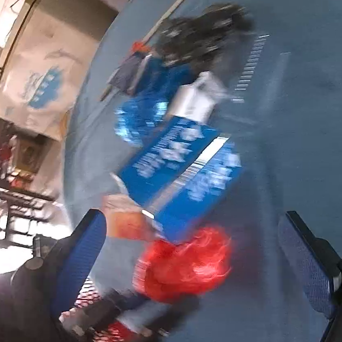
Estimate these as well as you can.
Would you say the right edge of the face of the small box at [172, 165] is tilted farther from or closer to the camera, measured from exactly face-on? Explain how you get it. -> Normal (right, down, forward): (-0.32, -0.50, -0.80)
Result: Closer.
